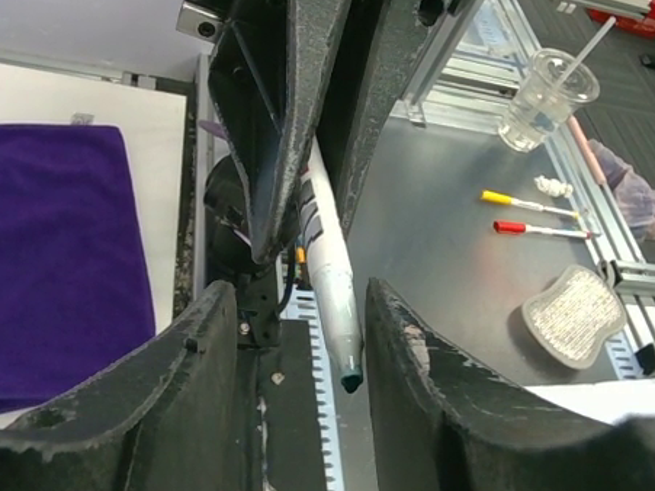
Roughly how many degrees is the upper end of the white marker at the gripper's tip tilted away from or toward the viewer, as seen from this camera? away by 46 degrees
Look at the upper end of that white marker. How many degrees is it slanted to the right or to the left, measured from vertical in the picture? left by 11 degrees
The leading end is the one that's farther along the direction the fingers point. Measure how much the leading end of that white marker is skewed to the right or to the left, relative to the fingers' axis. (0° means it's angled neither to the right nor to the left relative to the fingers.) left by 6 degrees
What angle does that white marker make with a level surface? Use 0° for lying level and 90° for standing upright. 13 degrees
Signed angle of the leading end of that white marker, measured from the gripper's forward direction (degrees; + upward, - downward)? -10
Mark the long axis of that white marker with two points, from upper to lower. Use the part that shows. (305, 141) and (354, 392)
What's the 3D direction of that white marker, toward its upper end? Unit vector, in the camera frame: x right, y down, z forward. [-0.14, -0.68, 0.72]
